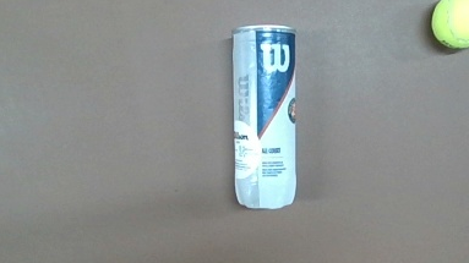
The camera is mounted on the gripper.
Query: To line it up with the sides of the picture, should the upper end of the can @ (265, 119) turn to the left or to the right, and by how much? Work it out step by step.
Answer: Ends: upper (261, 25); lower (269, 208)
Result: Turn it 3 degrees right
